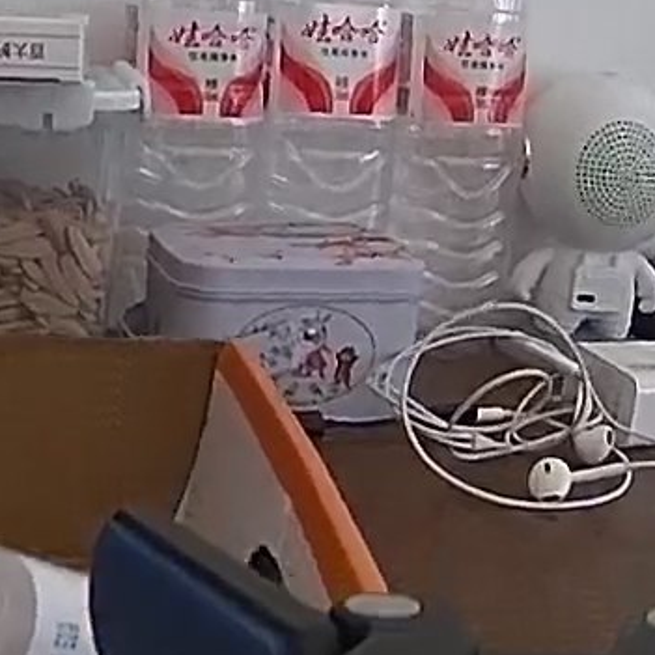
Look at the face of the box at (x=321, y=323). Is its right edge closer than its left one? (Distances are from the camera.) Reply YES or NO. NO
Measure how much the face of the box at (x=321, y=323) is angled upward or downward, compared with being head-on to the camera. 9 deg down
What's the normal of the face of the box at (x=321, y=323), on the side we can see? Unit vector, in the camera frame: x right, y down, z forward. (0.38, 0.14, -0.91)
